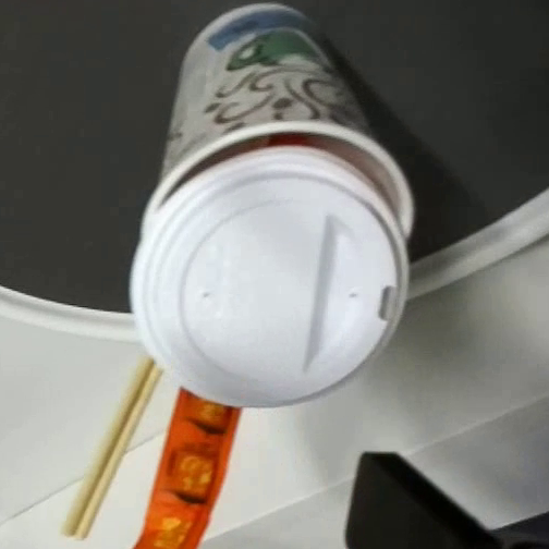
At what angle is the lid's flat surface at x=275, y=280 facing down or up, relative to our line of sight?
down by 17 degrees

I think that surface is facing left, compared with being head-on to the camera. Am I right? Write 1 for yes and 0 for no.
0

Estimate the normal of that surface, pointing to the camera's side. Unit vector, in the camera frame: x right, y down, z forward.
[0.21, 0.28, -0.94]

